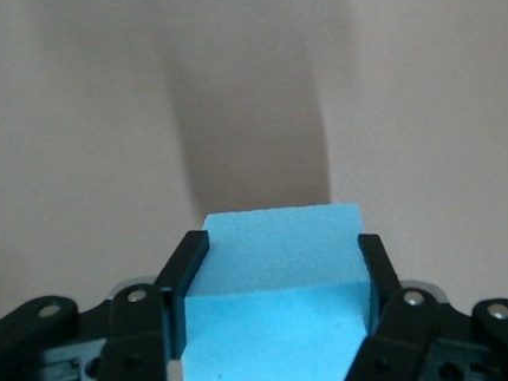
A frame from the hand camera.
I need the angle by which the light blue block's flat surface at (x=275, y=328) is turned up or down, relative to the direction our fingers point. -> 5 degrees down
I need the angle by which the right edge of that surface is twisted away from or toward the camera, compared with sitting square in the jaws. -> 6 degrees away
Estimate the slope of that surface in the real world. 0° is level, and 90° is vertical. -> 2 degrees
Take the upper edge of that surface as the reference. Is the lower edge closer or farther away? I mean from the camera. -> farther away
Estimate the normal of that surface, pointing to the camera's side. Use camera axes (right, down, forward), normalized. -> (-0.02, 0.35, -0.94)
